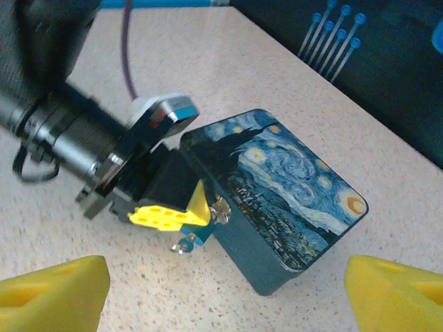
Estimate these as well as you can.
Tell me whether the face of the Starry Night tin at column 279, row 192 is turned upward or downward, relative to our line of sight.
up
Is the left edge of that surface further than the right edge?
no
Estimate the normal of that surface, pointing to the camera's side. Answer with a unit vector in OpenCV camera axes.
(0.21, -0.63, -0.74)
